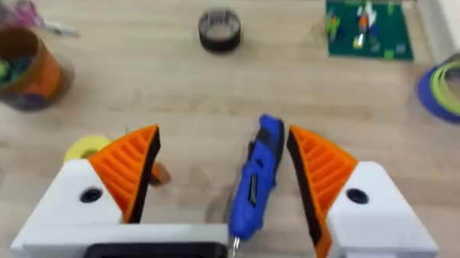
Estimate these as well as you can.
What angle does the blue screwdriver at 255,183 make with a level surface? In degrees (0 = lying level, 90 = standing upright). 1 degree
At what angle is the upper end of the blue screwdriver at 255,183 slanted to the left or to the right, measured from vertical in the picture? 18 degrees right
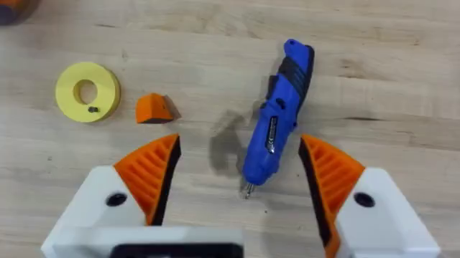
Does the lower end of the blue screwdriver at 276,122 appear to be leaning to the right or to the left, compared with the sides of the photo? left
